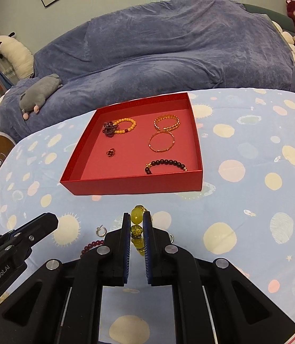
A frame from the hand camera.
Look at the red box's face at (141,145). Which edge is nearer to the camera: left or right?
the right edge
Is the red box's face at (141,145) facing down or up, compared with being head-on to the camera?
up
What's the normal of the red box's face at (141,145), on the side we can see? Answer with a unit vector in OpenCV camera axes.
x=-0.24, y=-0.60, z=-0.77
